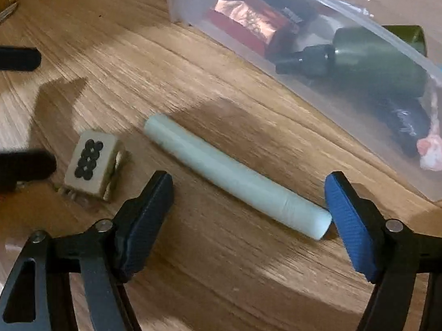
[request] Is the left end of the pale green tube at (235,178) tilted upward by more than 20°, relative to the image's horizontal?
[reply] yes
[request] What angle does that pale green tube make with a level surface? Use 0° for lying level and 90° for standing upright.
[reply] 2°
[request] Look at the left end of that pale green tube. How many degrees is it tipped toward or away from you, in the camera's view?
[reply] 13° away
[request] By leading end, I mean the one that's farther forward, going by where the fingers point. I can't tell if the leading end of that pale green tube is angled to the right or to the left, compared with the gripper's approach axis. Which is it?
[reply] left
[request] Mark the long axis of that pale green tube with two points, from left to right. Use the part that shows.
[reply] (147,119) and (327,229)
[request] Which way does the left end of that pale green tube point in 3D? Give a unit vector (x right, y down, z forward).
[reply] x=-0.81, y=-0.51, z=0.27
